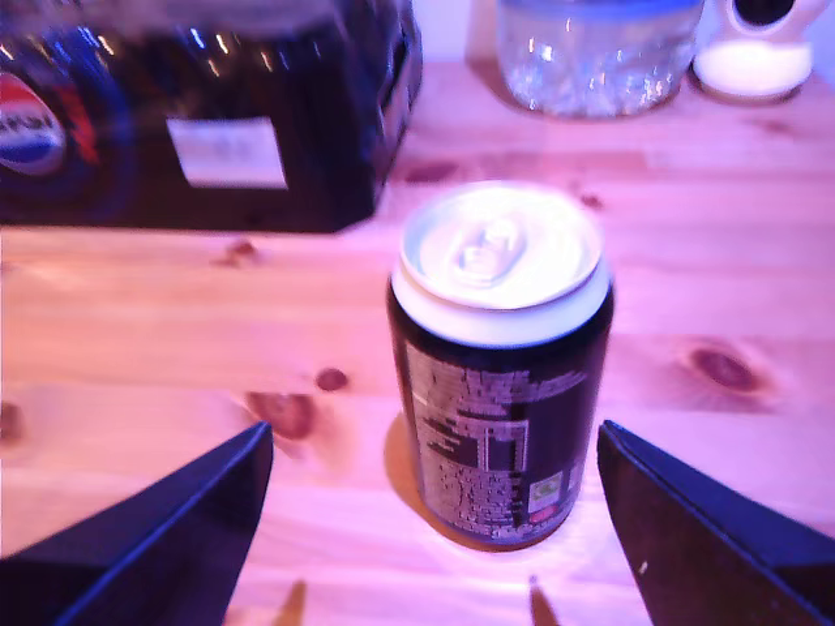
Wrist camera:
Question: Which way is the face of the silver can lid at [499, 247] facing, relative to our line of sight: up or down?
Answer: up

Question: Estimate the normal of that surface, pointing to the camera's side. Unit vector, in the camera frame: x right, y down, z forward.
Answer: [-0.10, -0.68, -0.73]

